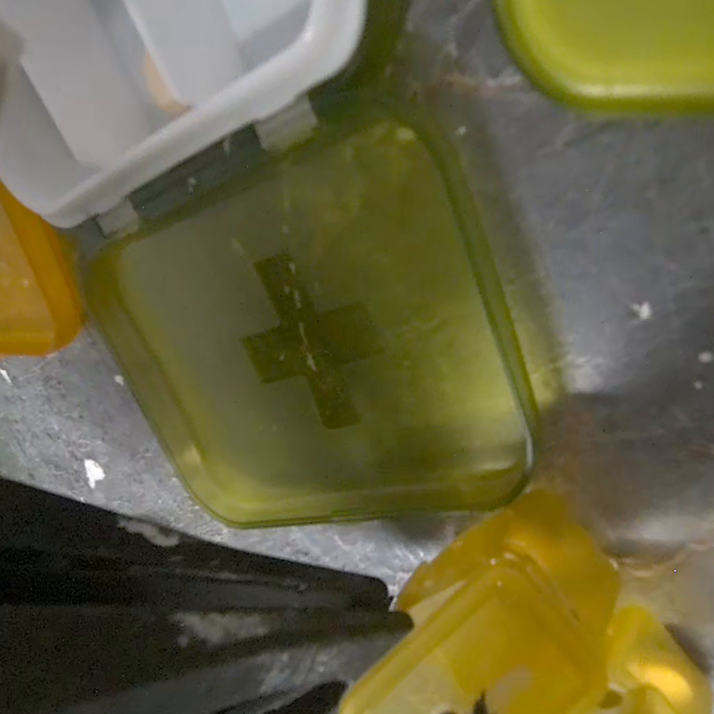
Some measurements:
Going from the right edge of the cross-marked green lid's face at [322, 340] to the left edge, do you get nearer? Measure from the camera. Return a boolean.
false
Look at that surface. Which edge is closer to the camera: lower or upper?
the upper edge
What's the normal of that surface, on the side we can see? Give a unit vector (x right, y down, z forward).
[-0.52, 0.41, -0.75]
